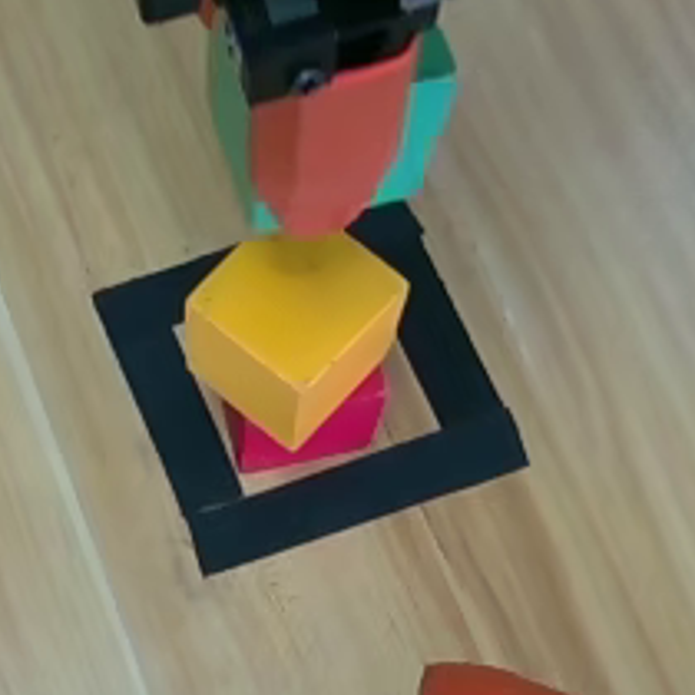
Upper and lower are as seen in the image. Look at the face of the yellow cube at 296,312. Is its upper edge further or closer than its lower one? further
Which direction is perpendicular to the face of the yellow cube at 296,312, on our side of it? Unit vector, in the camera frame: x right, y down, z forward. [0.11, -0.43, -0.89]
